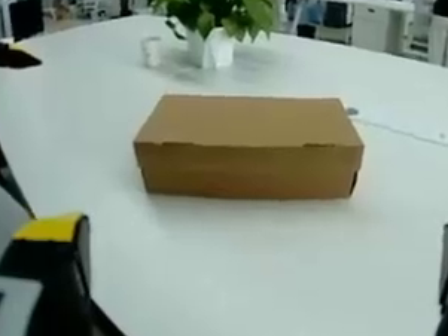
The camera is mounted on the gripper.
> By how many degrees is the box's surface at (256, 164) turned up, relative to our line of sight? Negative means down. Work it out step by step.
Normal (right, down, forward): [-0.10, 0.62, -0.78]
Result: -37
